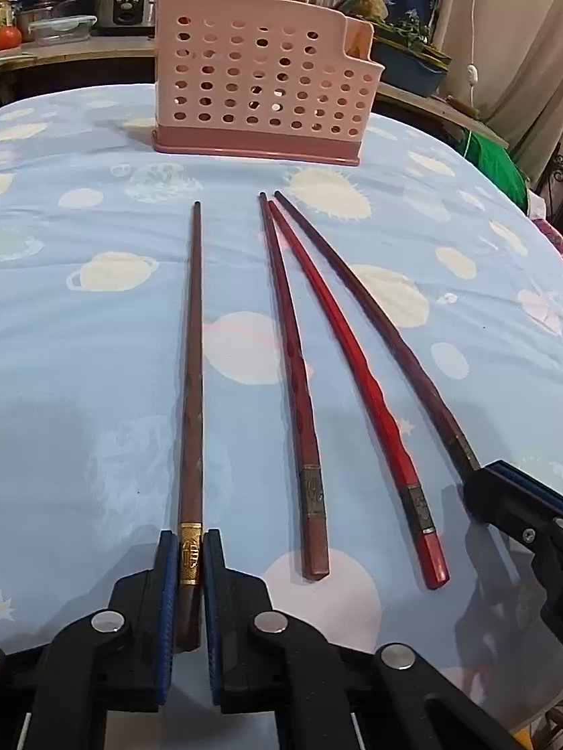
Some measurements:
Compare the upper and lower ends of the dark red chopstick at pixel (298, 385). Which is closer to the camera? lower
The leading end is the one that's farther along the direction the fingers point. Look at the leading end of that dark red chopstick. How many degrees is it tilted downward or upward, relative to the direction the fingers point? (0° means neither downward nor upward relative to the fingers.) 45 degrees up
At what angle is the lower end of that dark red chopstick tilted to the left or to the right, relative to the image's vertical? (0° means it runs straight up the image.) 8 degrees right
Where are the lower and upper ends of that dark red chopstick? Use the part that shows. (317, 580) and (261, 193)
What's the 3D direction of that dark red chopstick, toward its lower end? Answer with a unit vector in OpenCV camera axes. x=0.09, y=0.79, z=-0.61
